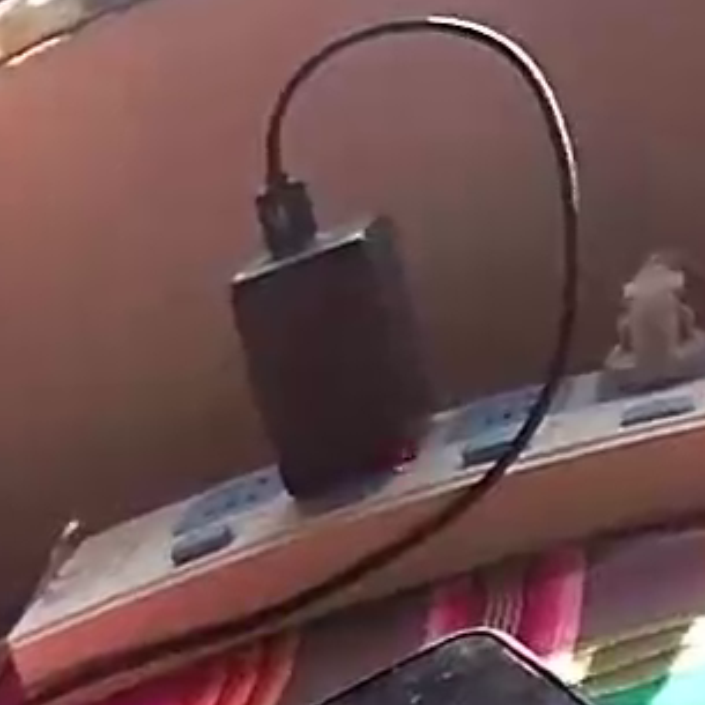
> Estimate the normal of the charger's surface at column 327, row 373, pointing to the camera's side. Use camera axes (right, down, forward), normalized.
[-0.05, 0.22, -0.97]
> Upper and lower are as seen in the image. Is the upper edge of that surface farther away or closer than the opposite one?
Closer
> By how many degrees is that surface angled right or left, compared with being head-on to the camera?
4° left
